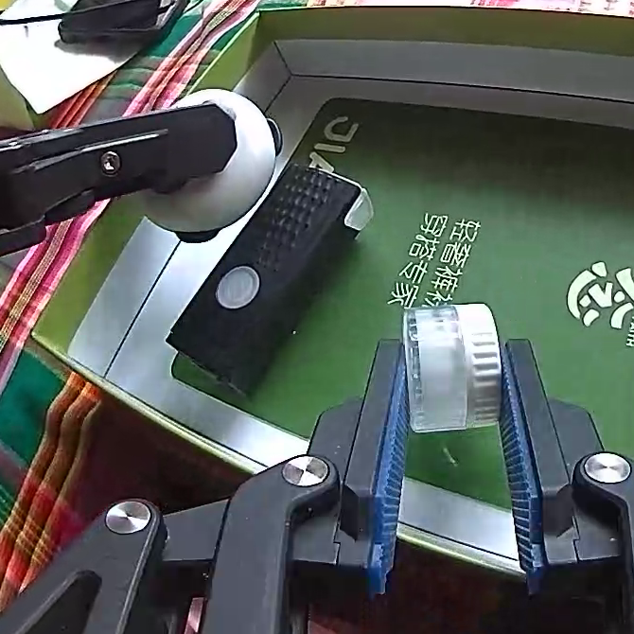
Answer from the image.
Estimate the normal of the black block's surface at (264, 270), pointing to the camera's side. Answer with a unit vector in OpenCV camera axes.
(-0.33, -0.42, -0.85)

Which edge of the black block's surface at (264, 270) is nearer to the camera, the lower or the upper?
Lower

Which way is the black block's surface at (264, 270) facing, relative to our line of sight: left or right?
Left

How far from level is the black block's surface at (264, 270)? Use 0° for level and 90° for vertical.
4°

